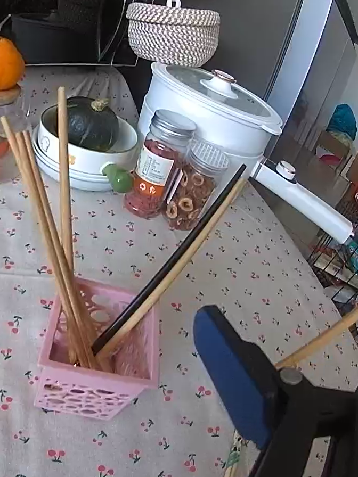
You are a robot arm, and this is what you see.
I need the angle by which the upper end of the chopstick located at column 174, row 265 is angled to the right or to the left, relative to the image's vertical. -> 39 degrees right.
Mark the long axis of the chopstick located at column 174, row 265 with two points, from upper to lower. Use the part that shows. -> column 247, row 167 and column 93, row 356
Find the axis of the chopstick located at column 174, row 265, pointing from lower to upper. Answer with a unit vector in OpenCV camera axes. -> (0.63, -0.78, 0.05)
